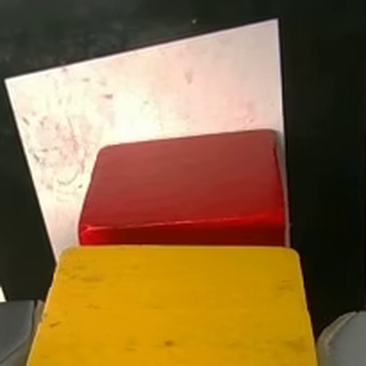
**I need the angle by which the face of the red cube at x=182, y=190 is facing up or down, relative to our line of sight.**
64 degrees up

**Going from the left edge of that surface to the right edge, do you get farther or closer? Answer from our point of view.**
closer

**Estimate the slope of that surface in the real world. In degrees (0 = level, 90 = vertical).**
88 degrees

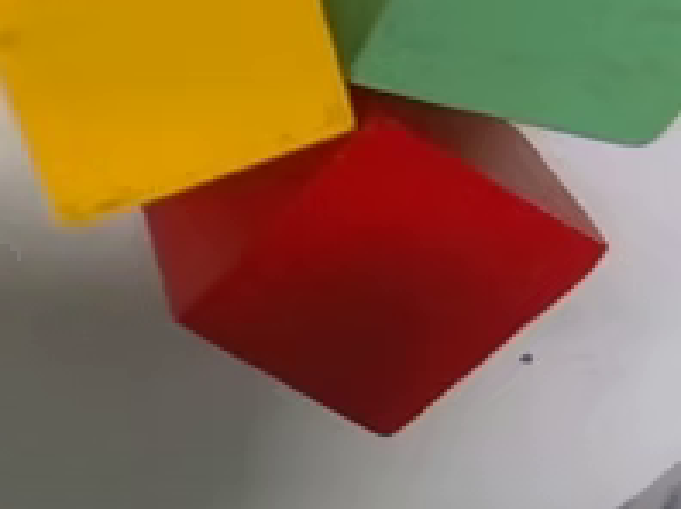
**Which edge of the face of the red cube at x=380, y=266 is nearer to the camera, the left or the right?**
the left edge

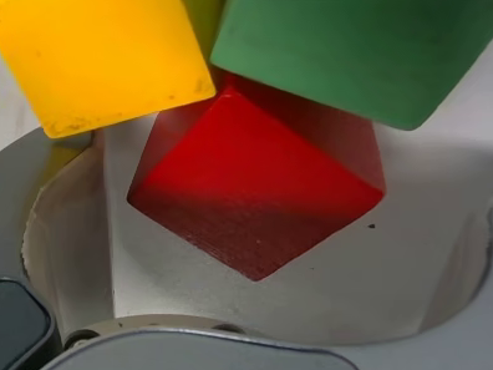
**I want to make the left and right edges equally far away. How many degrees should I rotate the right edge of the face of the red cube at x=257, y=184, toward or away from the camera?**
turn it 3 degrees away from the camera

